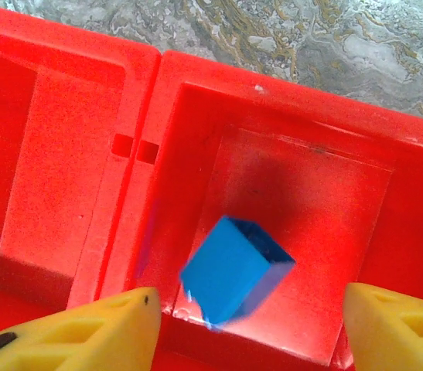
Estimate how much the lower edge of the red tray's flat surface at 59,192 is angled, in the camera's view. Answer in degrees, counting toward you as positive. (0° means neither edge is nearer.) -5
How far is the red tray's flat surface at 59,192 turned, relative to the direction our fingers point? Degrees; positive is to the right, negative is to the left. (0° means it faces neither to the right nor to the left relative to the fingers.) -5
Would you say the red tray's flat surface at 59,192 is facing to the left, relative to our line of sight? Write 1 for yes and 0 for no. 1
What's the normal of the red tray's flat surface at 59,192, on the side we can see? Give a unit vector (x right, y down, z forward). (-0.21, 0.05, -0.98)
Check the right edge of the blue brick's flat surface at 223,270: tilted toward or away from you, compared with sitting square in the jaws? toward
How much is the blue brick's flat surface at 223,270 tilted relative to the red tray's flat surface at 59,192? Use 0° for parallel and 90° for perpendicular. 30°
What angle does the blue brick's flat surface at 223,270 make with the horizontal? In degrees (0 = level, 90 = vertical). 30°
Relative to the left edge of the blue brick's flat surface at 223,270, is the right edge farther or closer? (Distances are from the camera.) closer
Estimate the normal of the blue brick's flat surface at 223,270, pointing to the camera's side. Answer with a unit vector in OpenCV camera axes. (-0.57, -0.27, -0.77)
